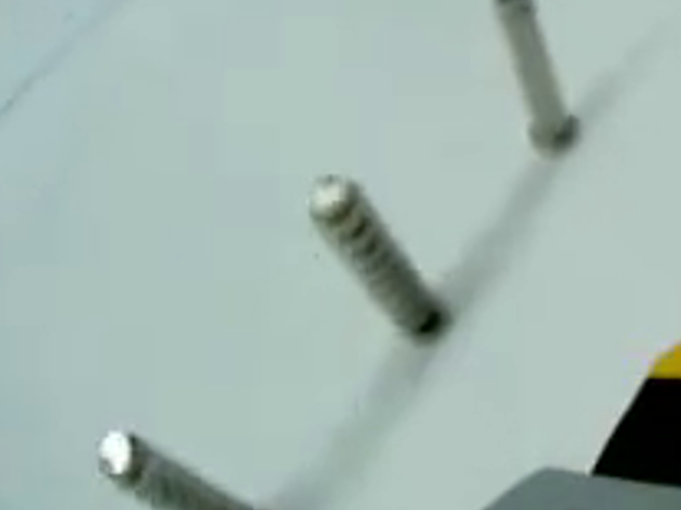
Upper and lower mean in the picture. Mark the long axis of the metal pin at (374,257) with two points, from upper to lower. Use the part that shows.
(320,179) and (434,332)
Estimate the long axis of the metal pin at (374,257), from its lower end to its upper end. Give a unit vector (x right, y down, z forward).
[-0.47, -0.58, -0.66]
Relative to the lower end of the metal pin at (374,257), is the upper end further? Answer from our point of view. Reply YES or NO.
NO
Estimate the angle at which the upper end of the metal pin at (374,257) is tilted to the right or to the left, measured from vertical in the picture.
left by 37 deg
